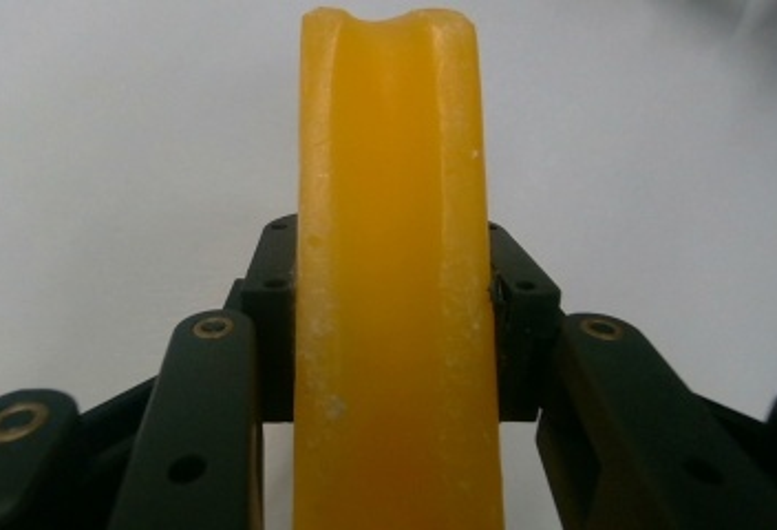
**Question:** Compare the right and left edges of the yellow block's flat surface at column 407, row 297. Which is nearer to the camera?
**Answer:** left

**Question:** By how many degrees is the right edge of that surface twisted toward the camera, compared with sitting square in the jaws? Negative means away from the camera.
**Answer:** -2

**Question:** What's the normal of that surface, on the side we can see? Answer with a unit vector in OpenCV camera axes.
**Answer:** x=0.12, y=-0.20, z=-0.97

